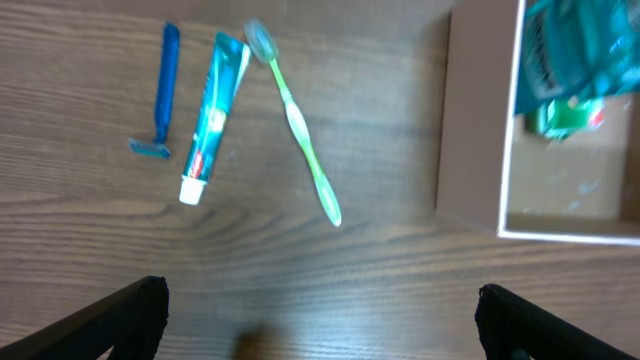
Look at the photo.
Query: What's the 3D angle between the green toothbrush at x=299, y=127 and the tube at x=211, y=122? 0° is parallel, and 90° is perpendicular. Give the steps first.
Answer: Ends: upper x=254, y=18; lower x=339, y=225
Axis, lower to upper (right, down, forward): x=-0.38, y=-0.92, z=-0.08
Other ends: upper x=235, y=38; lower x=188, y=204
Other axis, lower to upper: x=0.27, y=-0.96, z=-0.01
Result: 38 degrees.
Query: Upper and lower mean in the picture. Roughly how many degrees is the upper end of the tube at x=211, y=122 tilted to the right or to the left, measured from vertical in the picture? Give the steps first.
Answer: Ends: upper x=235, y=38; lower x=188, y=204
Result: 16 degrees right.
